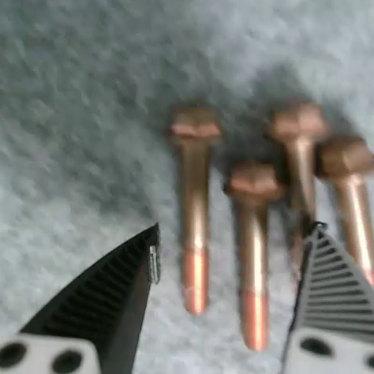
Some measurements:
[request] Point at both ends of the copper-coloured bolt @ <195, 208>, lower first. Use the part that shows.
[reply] <195, 314> and <194, 107>
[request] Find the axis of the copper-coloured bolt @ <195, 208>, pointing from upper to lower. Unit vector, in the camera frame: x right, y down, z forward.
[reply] x=0.01, y=0.97, z=0.25
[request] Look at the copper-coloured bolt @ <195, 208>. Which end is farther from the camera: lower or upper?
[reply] Lower.
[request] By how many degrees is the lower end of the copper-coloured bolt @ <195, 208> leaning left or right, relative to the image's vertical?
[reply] 0 deg.
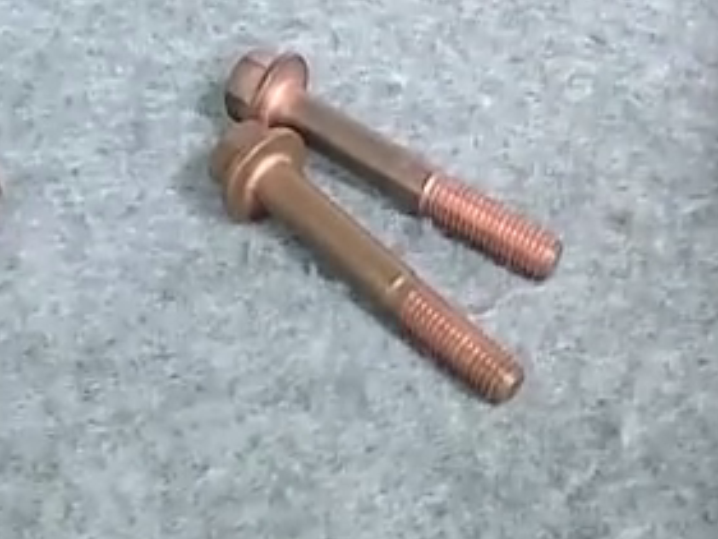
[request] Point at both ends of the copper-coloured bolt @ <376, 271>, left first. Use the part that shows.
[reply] <223, 137> and <514, 392>
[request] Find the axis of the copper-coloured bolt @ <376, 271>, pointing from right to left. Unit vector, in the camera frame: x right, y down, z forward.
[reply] x=-0.69, y=-0.59, z=0.42
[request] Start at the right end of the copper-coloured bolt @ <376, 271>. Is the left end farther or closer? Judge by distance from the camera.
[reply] Farther.
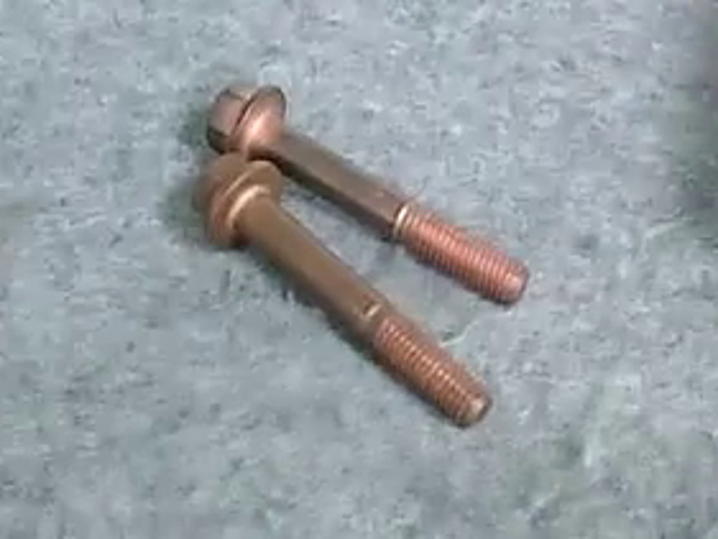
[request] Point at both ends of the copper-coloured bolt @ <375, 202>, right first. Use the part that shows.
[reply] <521, 295> and <215, 101>
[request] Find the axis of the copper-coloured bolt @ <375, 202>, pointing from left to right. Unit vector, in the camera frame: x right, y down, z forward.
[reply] x=0.83, y=0.50, z=-0.27
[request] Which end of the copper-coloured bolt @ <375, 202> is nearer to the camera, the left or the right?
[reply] Right.
